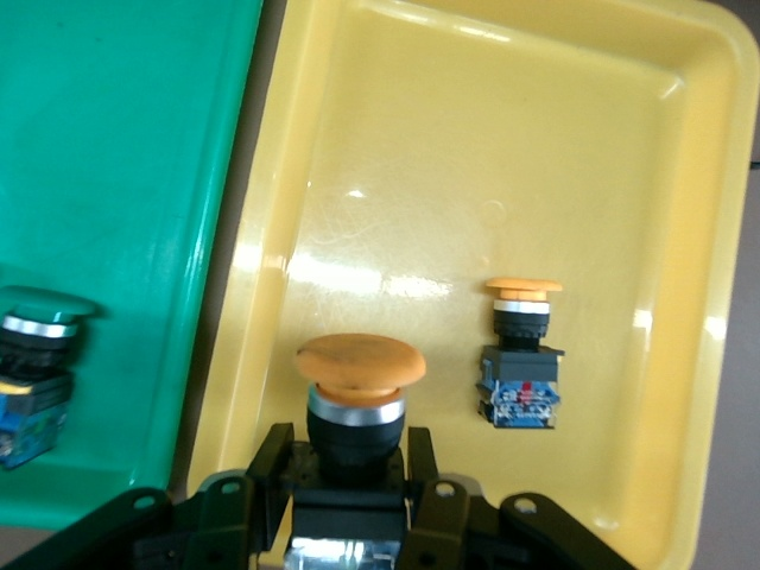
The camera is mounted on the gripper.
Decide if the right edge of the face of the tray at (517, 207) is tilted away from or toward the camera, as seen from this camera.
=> Away.
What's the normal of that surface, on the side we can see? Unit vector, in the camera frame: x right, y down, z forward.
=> [0.10, -0.05, -0.99]
